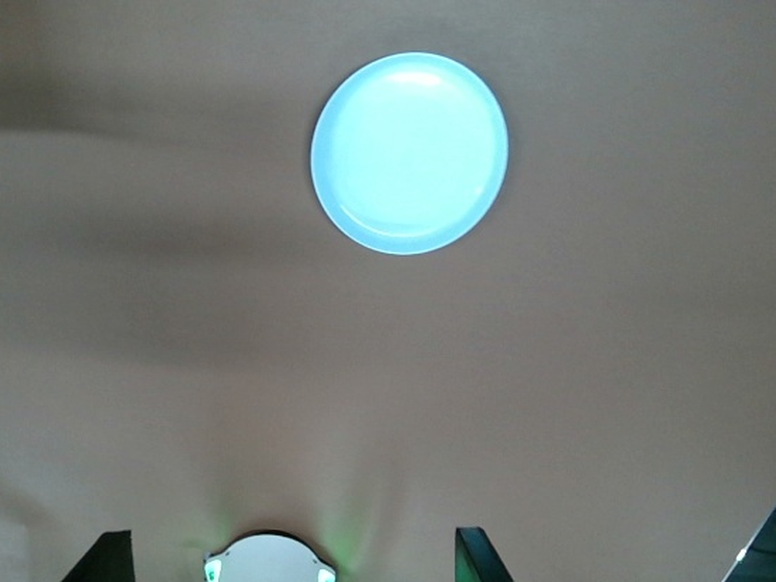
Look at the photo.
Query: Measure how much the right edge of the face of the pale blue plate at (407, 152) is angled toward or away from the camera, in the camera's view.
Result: 6 degrees away from the camera
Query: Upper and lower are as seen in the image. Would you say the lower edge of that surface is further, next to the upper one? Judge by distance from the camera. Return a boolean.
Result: true
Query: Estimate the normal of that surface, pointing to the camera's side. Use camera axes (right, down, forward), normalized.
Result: x=0.07, y=0.41, z=-0.91
